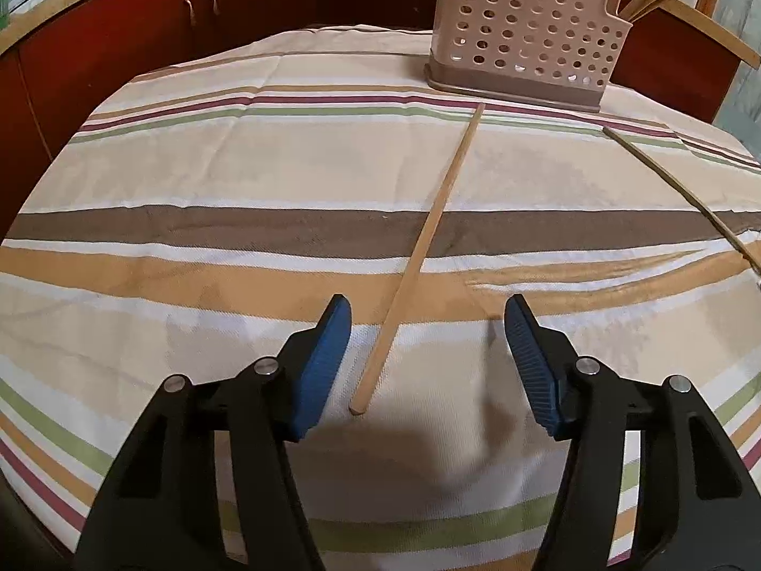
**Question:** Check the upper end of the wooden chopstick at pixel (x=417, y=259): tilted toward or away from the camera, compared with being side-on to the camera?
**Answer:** away

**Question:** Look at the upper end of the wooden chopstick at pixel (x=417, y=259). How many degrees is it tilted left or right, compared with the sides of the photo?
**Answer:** 22° right

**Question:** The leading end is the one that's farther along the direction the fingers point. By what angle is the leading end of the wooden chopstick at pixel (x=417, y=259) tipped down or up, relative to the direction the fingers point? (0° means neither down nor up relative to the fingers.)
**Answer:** 30° up

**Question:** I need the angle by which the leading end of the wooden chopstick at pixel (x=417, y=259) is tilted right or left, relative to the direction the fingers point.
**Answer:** 19° right

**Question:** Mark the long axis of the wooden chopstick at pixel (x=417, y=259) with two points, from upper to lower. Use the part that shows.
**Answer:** (x=481, y=102) and (x=353, y=414)

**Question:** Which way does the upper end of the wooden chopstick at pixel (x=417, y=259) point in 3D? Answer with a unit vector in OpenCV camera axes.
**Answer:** (0.37, -0.79, 0.48)

